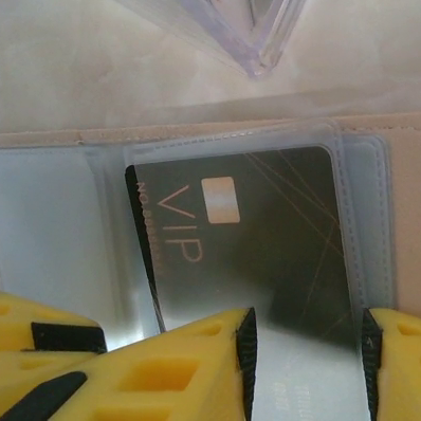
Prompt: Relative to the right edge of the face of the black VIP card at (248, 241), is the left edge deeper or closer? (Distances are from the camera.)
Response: deeper

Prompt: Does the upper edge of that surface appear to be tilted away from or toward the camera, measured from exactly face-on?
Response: toward the camera

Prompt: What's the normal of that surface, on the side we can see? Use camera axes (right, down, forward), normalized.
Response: x=-0.52, y=0.26, z=-0.81

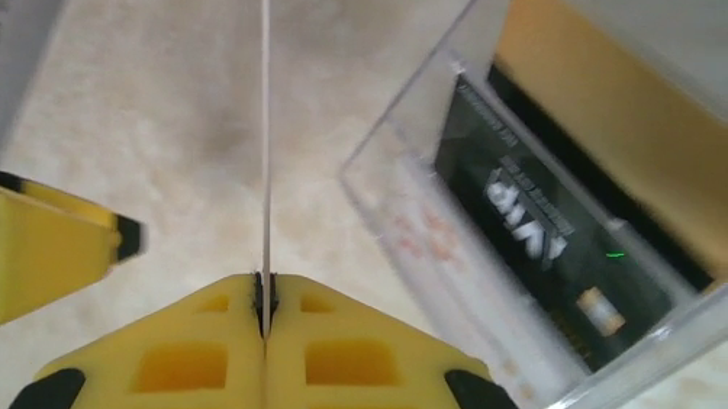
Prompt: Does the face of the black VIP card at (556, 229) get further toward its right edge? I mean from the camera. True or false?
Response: false

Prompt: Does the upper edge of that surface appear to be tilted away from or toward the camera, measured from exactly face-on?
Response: toward the camera

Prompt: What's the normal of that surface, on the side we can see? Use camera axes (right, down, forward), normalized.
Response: x=-0.88, y=0.30, z=-0.37

